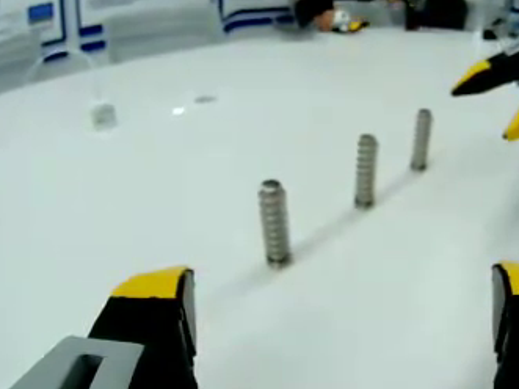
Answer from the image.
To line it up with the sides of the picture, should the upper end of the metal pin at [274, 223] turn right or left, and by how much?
Turn it 7 degrees right.

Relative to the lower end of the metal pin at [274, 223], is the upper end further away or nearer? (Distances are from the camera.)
Nearer.

